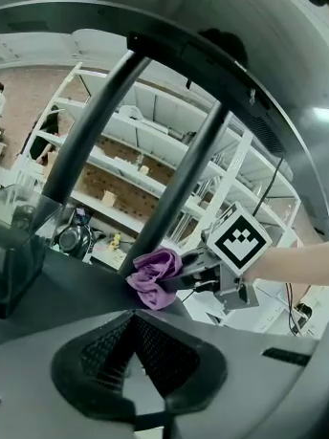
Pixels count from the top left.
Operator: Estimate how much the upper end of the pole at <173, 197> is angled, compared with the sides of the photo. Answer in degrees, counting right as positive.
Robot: 31
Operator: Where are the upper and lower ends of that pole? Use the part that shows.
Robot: <226, 105> and <123, 276>
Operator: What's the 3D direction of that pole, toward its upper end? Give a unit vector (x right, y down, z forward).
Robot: (0.53, -0.85, 0.00)
